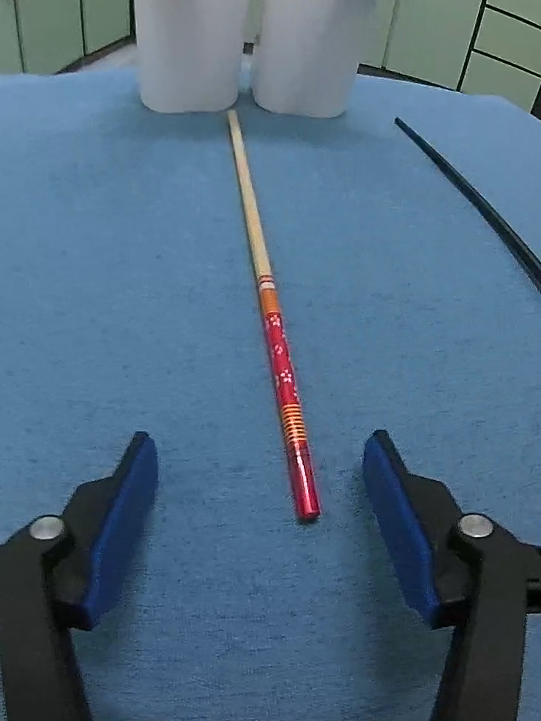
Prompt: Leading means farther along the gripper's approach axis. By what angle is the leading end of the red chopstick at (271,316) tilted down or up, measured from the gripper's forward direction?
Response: Up by 36 deg.

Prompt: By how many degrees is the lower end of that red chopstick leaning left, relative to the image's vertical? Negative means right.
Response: -11

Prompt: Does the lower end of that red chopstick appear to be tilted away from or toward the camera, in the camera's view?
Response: Toward.

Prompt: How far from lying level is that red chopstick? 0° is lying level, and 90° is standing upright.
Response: 0 deg.

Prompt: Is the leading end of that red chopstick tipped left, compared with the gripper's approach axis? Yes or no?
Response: Yes.

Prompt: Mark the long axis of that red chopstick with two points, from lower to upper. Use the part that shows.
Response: (311,522) and (229,110)

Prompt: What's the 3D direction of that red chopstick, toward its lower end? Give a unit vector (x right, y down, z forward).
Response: x=0.15, y=0.82, z=-0.55

